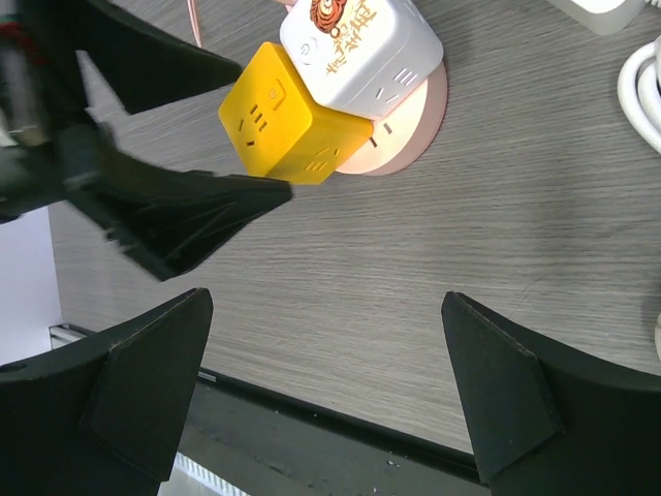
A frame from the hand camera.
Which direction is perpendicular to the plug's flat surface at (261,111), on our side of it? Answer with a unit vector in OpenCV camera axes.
x=-0.62, y=0.12, z=-0.77
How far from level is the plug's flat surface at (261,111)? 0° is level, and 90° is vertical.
1 degree
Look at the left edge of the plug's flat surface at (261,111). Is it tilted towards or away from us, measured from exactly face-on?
Away from us
